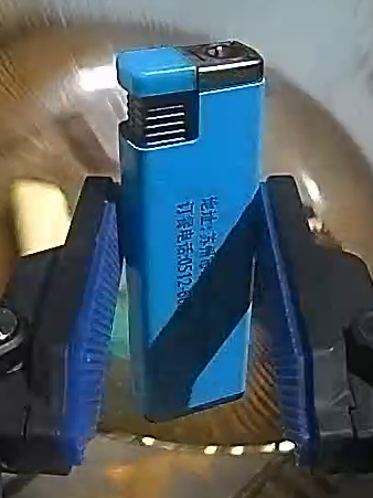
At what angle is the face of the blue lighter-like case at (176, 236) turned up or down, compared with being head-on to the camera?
30 degrees down

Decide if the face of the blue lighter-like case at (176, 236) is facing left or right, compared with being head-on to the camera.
right

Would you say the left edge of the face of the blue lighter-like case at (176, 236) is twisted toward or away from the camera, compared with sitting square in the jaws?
toward

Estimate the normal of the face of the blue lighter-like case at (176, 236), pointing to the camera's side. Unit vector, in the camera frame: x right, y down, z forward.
[0.37, 0.48, -0.80]

